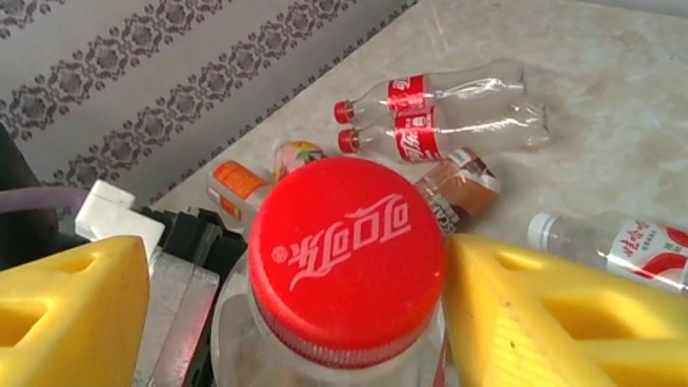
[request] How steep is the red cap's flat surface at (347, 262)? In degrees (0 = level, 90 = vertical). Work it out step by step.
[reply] Normal (right, down, forward): (0.05, -0.49, -0.87)
Up: (-0.35, -0.66, -0.66)
Result: 28°.
